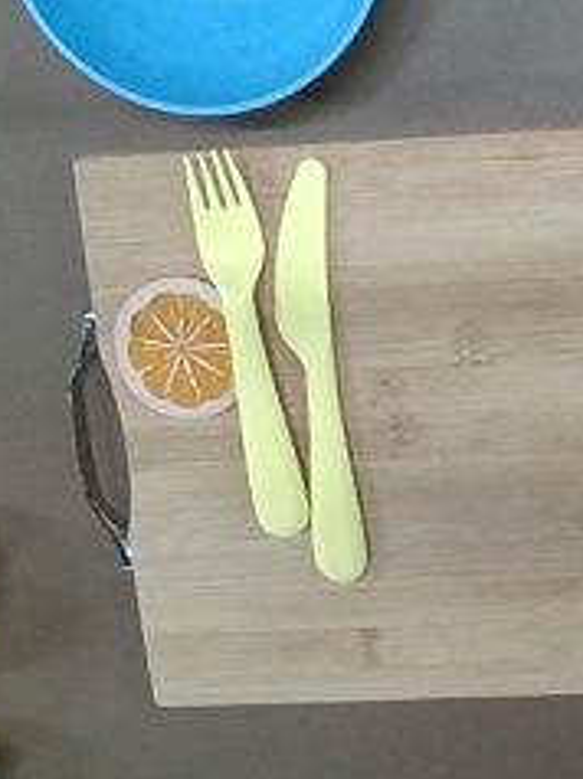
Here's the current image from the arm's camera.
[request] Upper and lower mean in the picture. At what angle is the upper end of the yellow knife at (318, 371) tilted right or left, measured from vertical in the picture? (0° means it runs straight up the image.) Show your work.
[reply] Ends: upper (291, 159); lower (345, 581)
Result: 7° left
